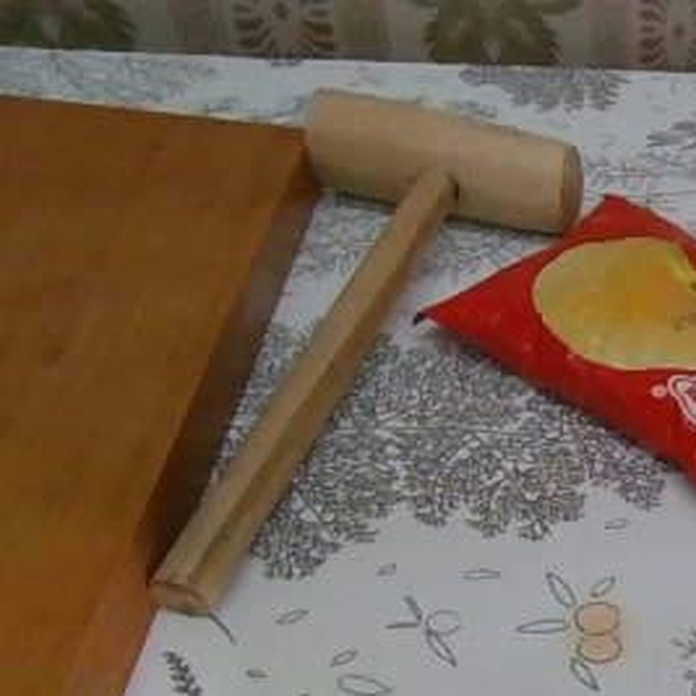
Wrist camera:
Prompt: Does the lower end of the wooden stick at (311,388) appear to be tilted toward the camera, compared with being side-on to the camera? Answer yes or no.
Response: yes

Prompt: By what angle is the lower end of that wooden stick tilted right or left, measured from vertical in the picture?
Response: 32° left

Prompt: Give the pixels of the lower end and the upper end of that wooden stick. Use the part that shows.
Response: (172,609) and (447,173)

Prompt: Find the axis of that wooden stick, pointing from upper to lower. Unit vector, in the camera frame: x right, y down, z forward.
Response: [-0.38, 0.62, -0.68]

